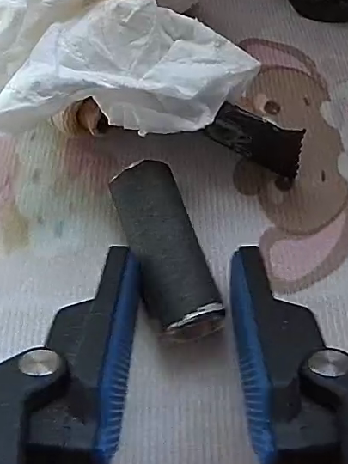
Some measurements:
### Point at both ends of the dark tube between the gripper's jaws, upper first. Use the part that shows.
(133, 163) and (198, 337)

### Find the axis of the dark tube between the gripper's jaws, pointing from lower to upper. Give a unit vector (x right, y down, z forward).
[-0.30, -0.79, 0.54]

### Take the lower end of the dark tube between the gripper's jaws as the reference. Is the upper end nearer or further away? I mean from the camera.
Further away.

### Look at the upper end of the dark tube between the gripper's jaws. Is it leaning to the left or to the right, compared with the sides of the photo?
Left.

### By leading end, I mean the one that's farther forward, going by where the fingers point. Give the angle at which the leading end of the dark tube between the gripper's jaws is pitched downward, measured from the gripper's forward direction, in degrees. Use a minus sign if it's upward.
-30

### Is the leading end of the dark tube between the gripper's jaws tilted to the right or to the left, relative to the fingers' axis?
Left.

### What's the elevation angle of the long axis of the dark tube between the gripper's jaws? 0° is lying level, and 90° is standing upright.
3°.

